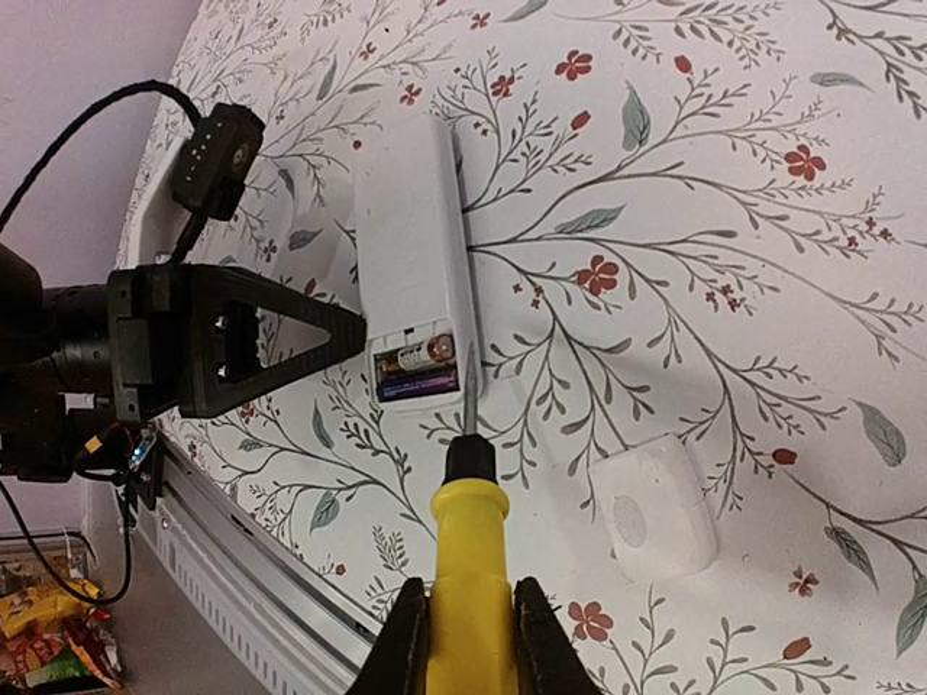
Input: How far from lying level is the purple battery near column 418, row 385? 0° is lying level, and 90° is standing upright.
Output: 2 degrees
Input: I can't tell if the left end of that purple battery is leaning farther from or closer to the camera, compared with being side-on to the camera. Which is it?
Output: farther from the camera
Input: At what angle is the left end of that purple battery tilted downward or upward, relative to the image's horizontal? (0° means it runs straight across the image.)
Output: downward by 10 degrees
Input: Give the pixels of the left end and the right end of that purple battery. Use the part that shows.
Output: column 377, row 392 and column 458, row 378
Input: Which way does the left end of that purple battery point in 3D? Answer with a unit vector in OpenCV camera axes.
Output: [-0.84, 0.18, 0.51]
